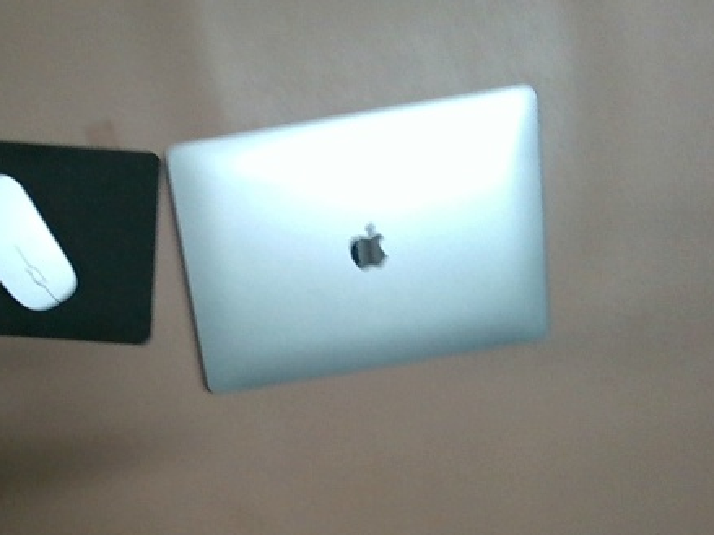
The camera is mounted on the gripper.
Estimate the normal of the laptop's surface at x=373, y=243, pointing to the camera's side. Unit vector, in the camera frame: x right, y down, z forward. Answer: [0.25, 0.09, -0.96]
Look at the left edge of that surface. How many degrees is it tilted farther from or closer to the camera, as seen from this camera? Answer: closer by 16°
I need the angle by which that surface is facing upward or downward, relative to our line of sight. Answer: down by 3°
